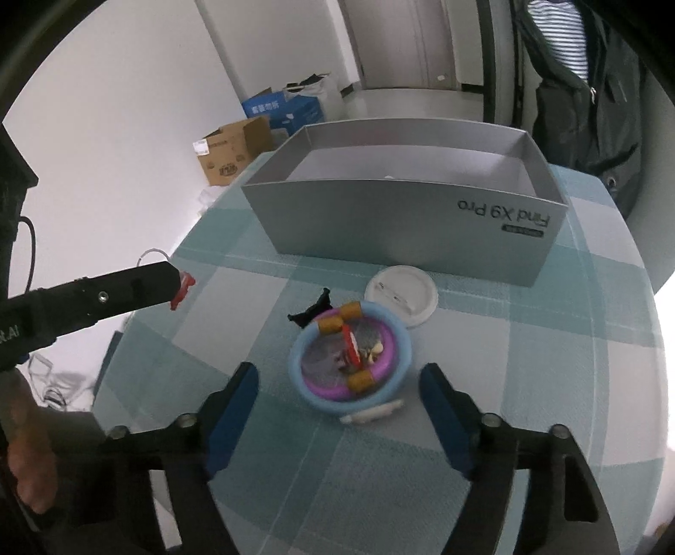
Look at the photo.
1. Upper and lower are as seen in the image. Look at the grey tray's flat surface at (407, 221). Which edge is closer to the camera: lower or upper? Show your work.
Normal (right, down, forward): [-0.34, 0.77, -0.54]
Result: upper
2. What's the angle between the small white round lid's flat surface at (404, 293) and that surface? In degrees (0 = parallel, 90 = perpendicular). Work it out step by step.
Normal (right, down, forward): [-0.24, -0.55, -0.80]
Other normal: [-0.34, 0.77, -0.54]
Result: 85 degrees
